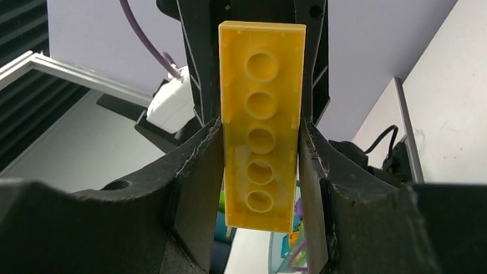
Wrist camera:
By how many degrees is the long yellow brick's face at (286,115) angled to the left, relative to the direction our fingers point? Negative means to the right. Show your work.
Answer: Normal (right, down, forward): x=-0.15, y=0.46, z=-0.88
Fingers: x=0.06, y=-0.86, z=0.51
Result: 4
